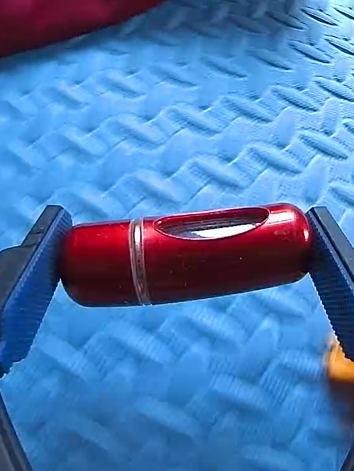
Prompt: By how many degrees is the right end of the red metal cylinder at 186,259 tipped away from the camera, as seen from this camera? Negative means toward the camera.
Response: 3

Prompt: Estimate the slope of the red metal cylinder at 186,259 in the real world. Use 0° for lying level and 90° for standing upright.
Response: 5 degrees

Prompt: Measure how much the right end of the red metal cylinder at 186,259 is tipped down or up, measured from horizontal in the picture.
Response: 8 degrees up

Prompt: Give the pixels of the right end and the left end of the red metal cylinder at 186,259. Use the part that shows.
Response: 311,236 and 60,270

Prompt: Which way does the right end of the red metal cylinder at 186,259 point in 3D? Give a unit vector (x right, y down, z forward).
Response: (0.99, -0.13, 0.03)

